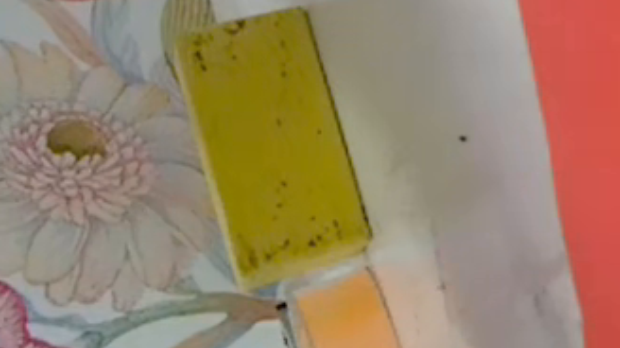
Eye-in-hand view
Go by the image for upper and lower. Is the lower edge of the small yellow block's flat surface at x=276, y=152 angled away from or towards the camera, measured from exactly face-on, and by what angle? towards by 5°
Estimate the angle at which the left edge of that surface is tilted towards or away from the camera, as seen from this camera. away by 6°
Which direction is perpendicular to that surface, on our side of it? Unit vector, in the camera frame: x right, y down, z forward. (-0.08, -0.07, -0.99)
